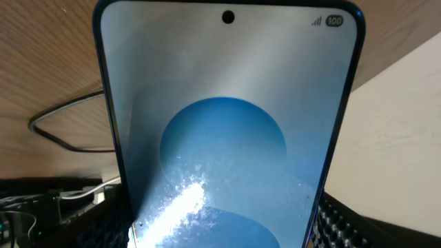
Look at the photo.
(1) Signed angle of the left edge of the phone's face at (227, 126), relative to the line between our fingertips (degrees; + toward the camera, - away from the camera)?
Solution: -3
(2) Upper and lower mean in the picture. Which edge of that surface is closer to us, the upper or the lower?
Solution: The upper edge.
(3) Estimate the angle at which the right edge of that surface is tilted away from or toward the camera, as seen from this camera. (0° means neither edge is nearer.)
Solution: Toward the camera by 2 degrees.
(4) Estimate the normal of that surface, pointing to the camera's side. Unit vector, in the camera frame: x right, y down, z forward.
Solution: x=-0.06, y=0.38, z=-0.92
